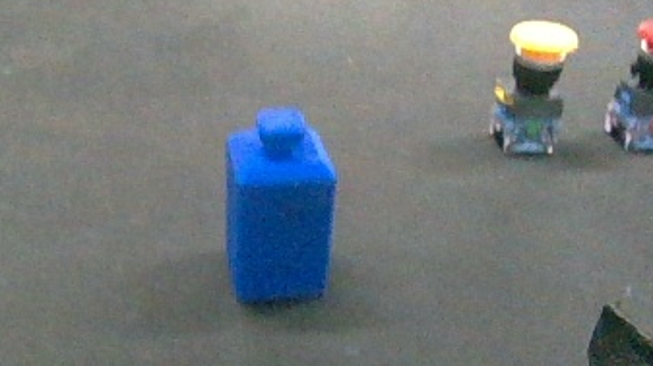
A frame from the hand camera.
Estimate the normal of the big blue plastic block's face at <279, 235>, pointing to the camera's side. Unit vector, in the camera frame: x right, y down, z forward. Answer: [0.22, 0.51, -0.83]
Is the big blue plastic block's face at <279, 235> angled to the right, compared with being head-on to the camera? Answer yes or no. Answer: Yes.
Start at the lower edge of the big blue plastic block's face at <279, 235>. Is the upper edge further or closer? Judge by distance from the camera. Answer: Closer.
